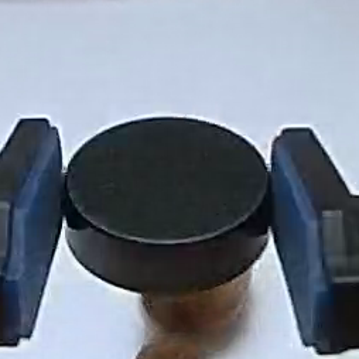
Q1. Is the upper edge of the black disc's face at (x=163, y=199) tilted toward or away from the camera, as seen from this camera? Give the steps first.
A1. Normal (right, down, forward): x=-0.06, y=-0.72, z=-0.69
Result: Away.

